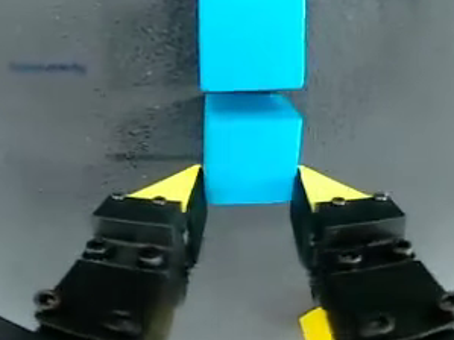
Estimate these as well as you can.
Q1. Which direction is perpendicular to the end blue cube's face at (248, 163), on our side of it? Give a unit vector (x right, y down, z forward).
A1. x=0.05, y=0.47, z=-0.88

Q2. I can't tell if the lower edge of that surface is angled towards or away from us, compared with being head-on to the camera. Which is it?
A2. away from us

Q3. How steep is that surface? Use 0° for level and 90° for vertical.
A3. 2°

